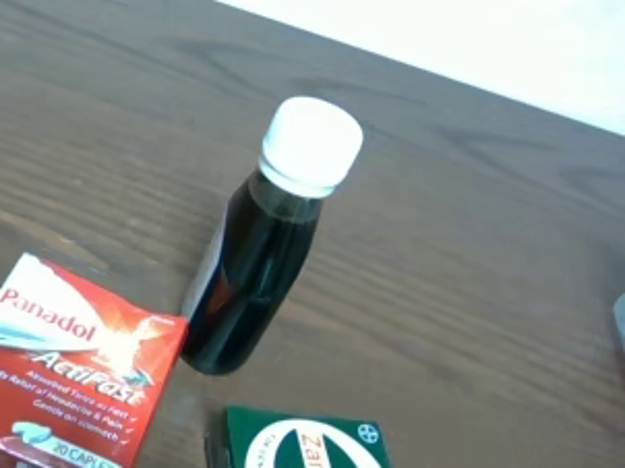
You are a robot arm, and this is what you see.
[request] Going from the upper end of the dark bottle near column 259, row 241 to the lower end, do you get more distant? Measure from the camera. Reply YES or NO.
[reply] YES
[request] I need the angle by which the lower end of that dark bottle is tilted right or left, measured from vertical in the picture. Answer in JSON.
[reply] {"direction": "left", "degrees": 25}
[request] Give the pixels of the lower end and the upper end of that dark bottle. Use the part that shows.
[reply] column 198, row 369 and column 325, row 102
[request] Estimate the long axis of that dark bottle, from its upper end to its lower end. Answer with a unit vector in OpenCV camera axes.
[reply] x=-0.41, y=0.81, z=0.41
